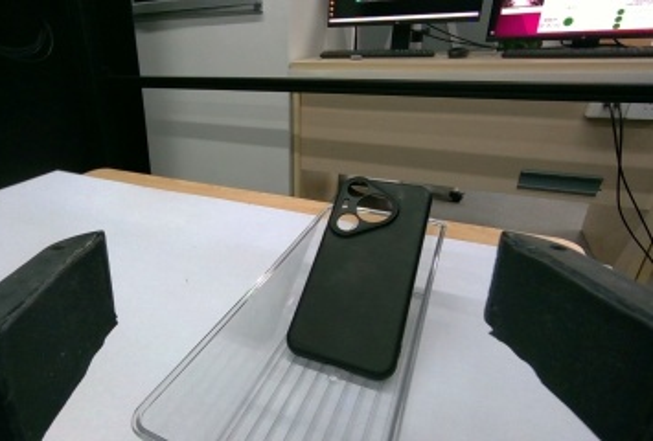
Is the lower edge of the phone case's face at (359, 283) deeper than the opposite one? No
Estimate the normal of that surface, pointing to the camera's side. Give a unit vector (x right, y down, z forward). [-0.13, -0.58, -0.80]
